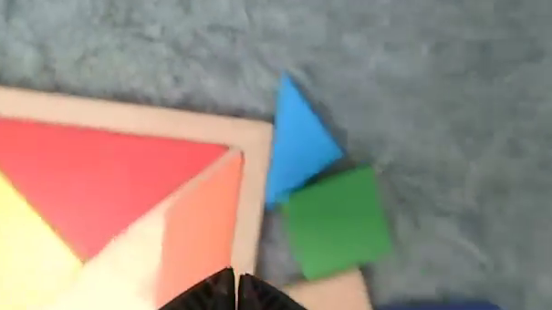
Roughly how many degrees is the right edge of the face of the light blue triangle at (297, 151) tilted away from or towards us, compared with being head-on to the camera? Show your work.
Normal (right, down, forward): x=0.03, y=0.11, z=-0.99
Result: Away from us by 5 degrees
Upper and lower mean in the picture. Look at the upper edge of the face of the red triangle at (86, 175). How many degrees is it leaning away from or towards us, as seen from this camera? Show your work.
Normal (right, down, forward): x=0.04, y=0.10, z=-0.99
Result: Towards us by 10 degrees
